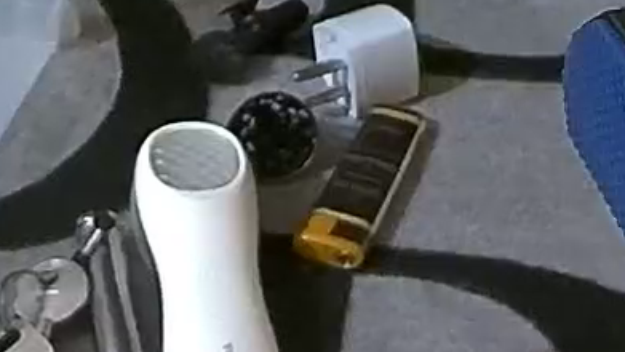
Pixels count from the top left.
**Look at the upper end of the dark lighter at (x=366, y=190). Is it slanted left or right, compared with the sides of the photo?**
right

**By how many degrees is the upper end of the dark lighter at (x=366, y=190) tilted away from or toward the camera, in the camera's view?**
44° away

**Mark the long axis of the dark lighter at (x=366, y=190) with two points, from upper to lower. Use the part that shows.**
(x=412, y=108) and (x=318, y=269)

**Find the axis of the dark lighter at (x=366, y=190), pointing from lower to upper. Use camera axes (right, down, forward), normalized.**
(0.39, -0.63, 0.67)

